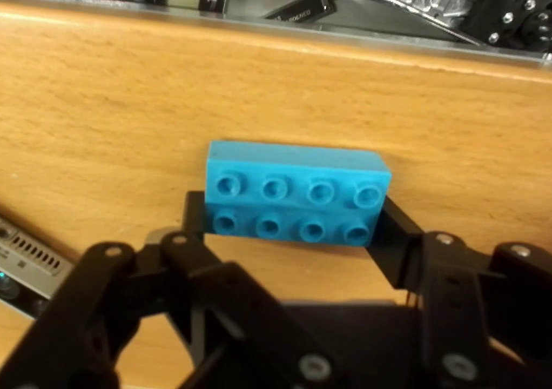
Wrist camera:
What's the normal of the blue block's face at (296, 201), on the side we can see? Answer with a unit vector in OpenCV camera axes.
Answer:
[0.08, 0.35, -0.93]
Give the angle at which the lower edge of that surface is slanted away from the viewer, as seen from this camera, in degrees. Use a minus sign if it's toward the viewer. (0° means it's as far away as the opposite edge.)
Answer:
22
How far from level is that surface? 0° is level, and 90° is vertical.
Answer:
7 deg
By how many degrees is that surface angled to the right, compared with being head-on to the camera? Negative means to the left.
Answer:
8
